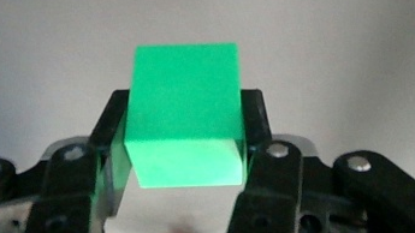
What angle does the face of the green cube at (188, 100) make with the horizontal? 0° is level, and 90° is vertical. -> 84°
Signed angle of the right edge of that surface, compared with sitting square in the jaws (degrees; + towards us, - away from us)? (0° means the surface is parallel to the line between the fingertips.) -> -2
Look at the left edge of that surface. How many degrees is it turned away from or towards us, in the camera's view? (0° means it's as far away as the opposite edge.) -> away by 3°
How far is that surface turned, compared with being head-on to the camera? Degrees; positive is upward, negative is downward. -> 32
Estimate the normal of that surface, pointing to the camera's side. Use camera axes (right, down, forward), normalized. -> [-0.01, -0.50, -0.87]
